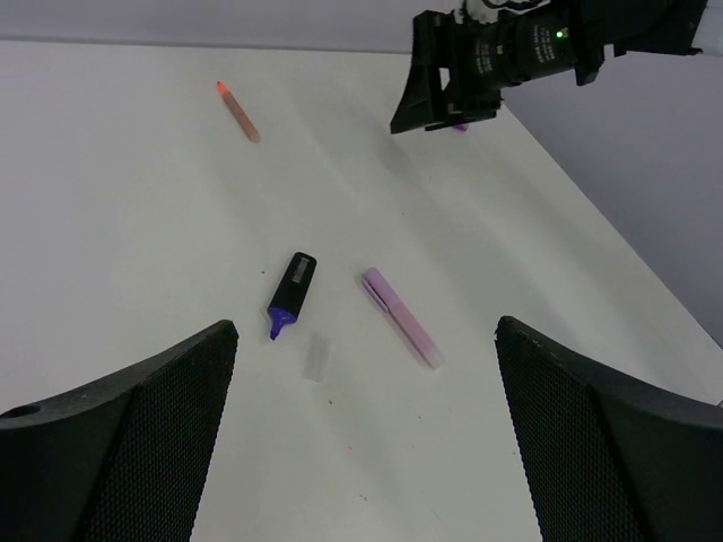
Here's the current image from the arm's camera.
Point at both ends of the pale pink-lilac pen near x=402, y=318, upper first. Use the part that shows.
x=365, y=272 and x=441, y=365
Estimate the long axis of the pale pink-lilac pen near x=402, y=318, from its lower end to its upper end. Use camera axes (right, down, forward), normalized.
x=-0.62, y=-0.76, z=0.18
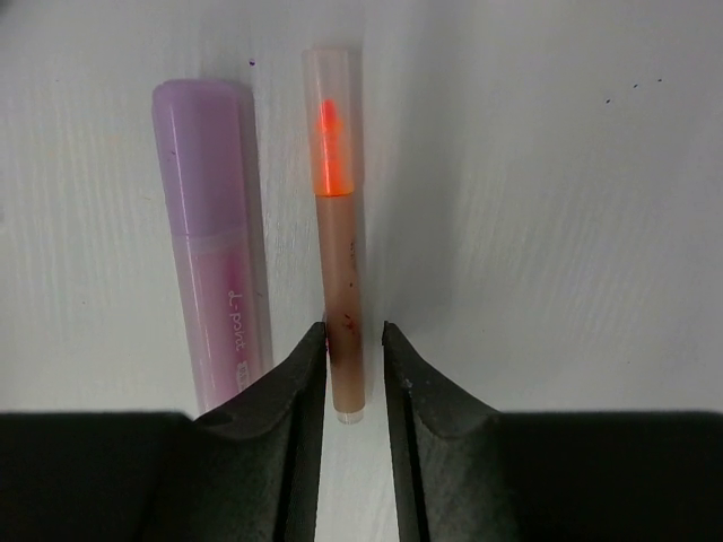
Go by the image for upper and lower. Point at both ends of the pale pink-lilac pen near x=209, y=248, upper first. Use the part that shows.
x=190, y=80 and x=228, y=407
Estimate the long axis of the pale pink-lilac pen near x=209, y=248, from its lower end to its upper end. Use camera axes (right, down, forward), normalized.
x=0.00, y=-0.94, z=-0.34
